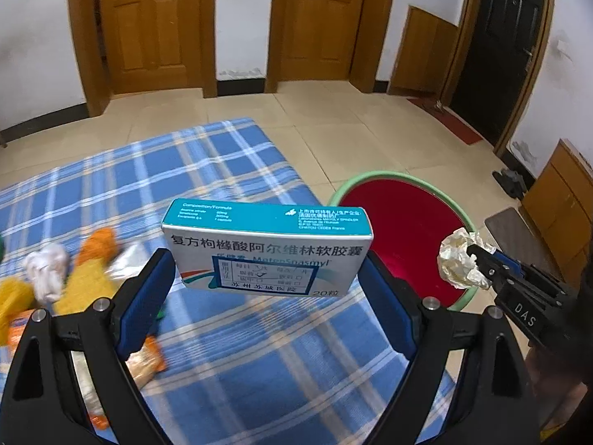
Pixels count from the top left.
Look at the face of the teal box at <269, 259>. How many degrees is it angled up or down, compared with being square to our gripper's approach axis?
down by 19°
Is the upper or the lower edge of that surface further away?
lower
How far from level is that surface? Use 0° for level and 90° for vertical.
81°
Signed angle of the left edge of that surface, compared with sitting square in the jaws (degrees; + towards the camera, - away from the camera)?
-4
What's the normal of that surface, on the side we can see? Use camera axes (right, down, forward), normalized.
(0.03, 0.69, -0.72)
